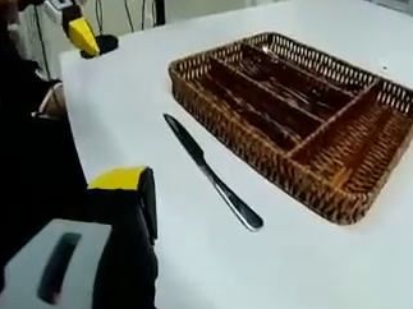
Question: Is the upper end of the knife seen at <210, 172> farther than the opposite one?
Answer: Yes

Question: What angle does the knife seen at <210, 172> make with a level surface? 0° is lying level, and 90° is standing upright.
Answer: 0°

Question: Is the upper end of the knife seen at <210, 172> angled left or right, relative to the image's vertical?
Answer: Left

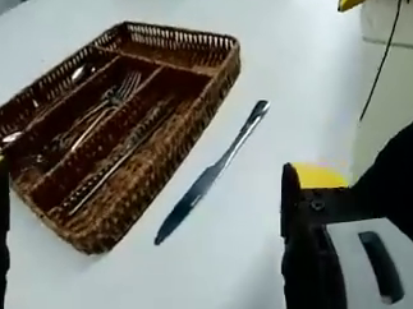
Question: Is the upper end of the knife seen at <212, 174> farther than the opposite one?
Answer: Yes

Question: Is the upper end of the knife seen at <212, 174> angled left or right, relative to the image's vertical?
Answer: Right

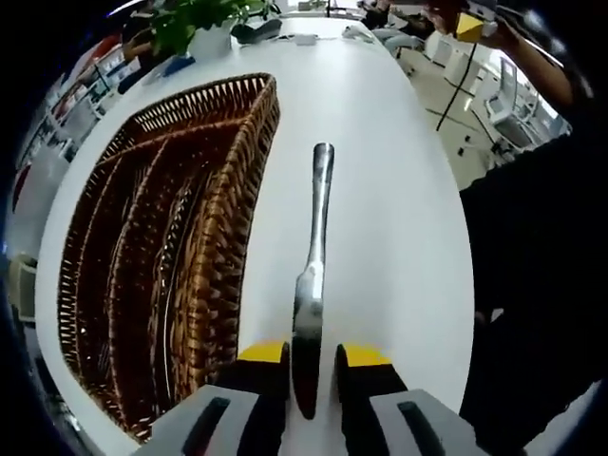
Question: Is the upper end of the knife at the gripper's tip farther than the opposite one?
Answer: Yes

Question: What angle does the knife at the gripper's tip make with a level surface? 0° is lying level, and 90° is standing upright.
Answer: 5°

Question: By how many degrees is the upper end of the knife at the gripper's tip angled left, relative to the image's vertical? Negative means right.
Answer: -6

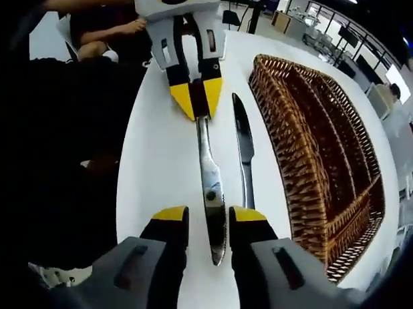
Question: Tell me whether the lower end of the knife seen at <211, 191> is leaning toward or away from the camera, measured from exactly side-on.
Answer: Toward the camera

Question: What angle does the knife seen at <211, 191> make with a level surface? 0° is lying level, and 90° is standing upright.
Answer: 1°

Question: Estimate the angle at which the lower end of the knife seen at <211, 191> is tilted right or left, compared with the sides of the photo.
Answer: Right by 9°

